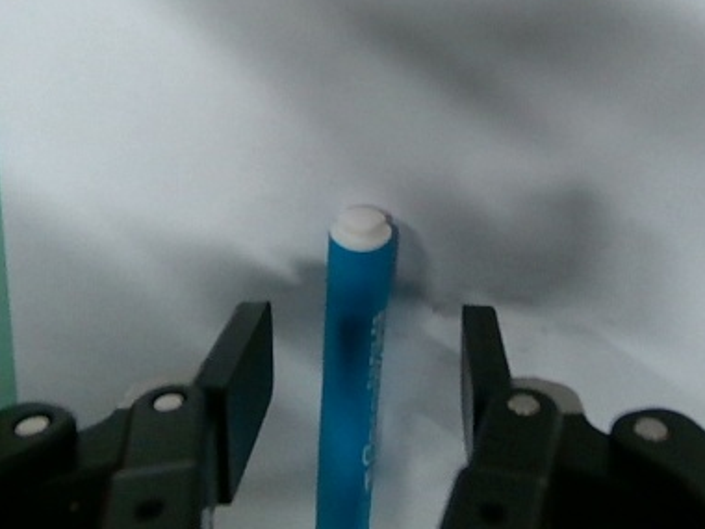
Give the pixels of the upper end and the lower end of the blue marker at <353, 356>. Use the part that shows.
<363, 206> and <340, 528>
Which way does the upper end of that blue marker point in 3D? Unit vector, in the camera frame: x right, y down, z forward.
(0.05, -0.88, -0.47)
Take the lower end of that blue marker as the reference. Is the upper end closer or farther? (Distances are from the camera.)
Closer.
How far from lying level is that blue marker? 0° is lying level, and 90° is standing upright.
2 deg.
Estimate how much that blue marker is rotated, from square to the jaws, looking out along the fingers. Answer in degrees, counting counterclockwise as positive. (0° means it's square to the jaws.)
-6
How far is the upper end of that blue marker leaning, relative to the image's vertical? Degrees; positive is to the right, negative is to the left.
4
